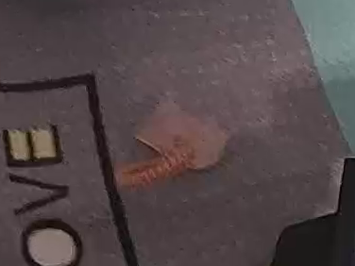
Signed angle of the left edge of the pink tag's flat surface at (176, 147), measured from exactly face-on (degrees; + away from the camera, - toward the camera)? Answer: -4
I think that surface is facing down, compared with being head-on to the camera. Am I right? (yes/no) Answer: no
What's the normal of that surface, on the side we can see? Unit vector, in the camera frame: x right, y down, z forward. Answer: x=0.07, y=-0.42, z=-0.91
